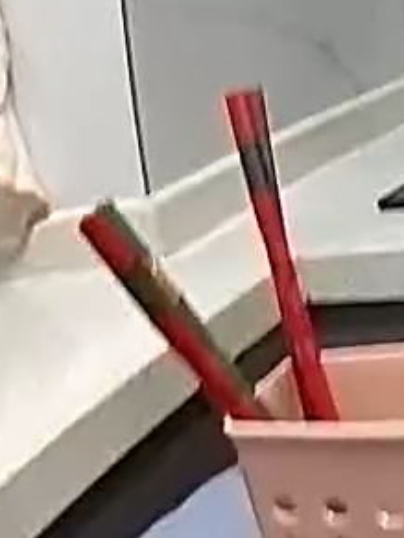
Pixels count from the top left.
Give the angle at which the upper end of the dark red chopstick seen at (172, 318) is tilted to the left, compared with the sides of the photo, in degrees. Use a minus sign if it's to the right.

37

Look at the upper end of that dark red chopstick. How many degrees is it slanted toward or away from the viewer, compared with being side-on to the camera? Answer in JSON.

{"direction": "toward", "degrees": 11}

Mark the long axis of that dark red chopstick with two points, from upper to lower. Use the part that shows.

(93, 209) and (254, 426)

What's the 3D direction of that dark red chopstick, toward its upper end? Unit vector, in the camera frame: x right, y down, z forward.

x=-0.60, y=-0.78, z=-0.17

